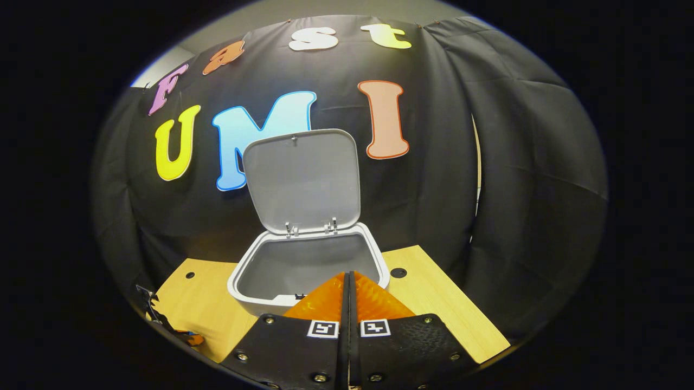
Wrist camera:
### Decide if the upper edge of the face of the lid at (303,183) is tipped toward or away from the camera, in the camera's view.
toward

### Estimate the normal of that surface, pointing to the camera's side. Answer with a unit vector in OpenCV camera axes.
(0.12, 0.36, -0.93)

